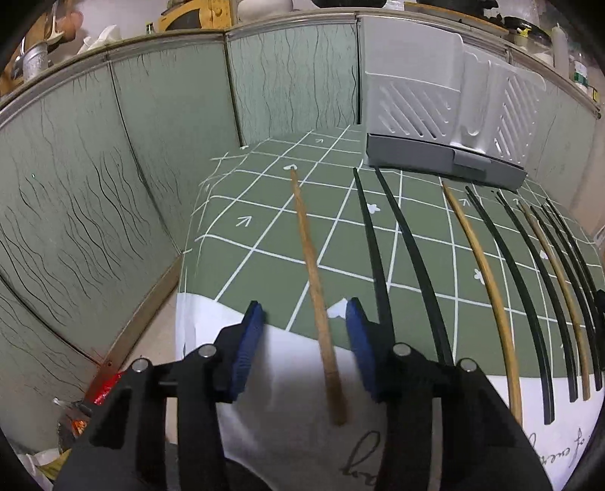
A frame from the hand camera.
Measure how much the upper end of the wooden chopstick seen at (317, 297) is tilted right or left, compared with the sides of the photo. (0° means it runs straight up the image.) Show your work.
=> Ends: upper (292, 168); lower (341, 425)
Result: 11 deg left.
